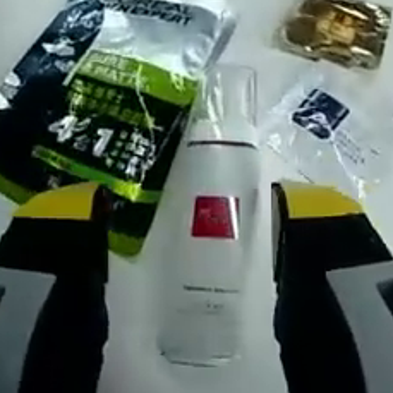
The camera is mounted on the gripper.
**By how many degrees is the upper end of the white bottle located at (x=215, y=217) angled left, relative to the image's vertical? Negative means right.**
-6

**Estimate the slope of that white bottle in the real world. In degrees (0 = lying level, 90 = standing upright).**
2 degrees.

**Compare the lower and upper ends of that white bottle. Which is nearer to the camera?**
Lower.

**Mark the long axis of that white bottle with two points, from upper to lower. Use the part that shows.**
(x=227, y=65) and (x=197, y=364)

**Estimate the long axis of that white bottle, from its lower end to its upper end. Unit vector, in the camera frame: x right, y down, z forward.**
(0.11, -0.93, 0.35)

